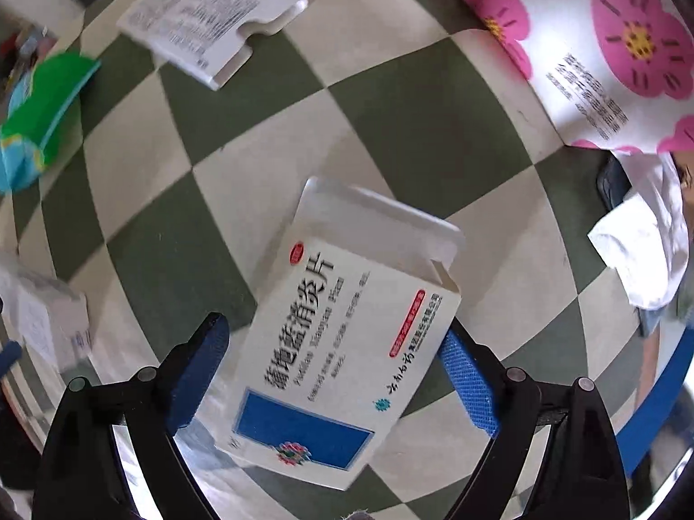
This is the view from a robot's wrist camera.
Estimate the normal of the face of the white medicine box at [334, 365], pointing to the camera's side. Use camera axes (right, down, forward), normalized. (0.00, 0.06, -1.00)
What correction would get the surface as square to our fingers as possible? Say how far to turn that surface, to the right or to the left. turn it 4° to the right
